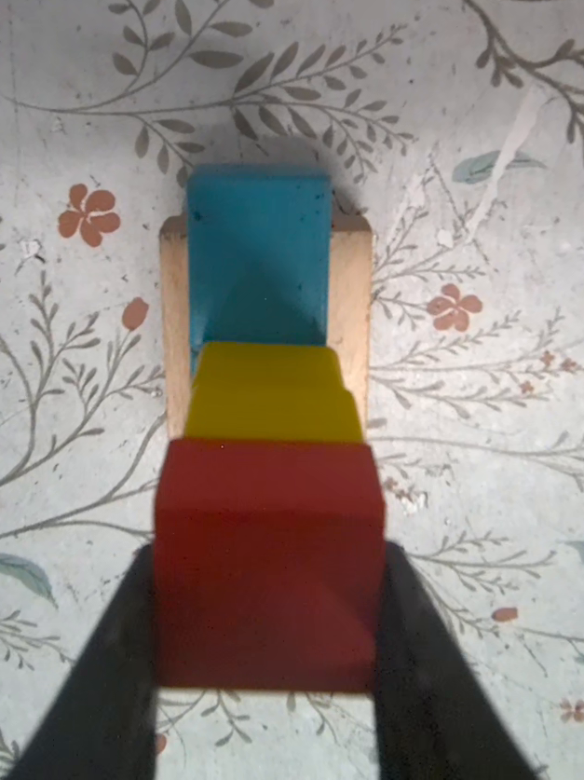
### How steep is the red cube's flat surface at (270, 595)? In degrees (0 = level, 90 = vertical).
2 degrees.

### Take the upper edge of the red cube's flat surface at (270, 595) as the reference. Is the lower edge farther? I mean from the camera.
Yes.

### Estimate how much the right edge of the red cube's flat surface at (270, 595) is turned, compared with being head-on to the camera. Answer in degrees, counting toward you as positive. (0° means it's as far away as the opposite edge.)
0

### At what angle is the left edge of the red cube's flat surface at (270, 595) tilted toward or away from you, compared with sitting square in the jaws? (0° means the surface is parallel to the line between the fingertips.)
1 degree away from me.

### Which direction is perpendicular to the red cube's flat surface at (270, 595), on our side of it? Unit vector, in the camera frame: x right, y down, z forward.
[0.03, 0.45, -0.89]

